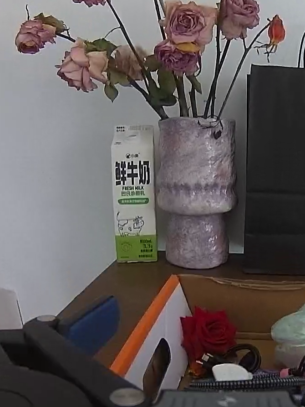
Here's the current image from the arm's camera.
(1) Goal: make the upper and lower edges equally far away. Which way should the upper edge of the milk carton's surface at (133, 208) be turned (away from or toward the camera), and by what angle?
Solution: Turn it away from the camera by 10°
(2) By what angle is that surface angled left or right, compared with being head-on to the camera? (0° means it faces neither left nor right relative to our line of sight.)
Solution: Left by 7°
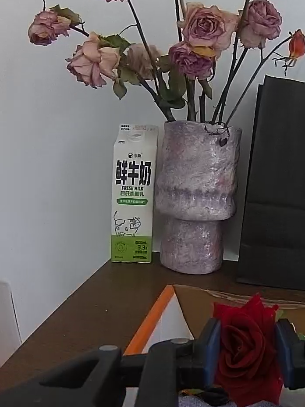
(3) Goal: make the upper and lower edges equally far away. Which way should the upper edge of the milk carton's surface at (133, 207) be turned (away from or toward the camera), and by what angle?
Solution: Turn it away from the camera by 11°
